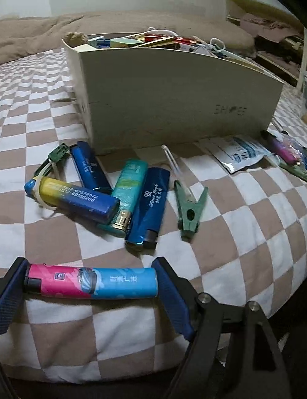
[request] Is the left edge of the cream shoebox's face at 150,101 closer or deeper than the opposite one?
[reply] closer
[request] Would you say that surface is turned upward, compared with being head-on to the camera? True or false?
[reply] false
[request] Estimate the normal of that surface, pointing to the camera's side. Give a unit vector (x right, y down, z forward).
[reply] x=0.35, y=0.78, z=-0.52
